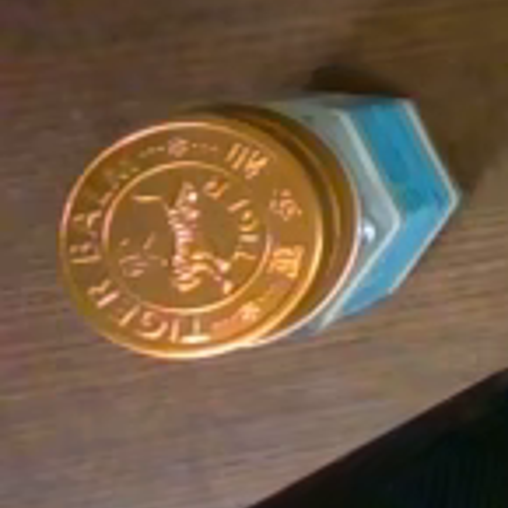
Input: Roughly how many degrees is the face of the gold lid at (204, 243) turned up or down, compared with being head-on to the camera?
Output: down by 12°
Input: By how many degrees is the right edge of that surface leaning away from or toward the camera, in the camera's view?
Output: toward the camera by 32°
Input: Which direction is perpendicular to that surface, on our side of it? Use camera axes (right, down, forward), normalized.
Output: (-0.49, 0.19, -0.85)
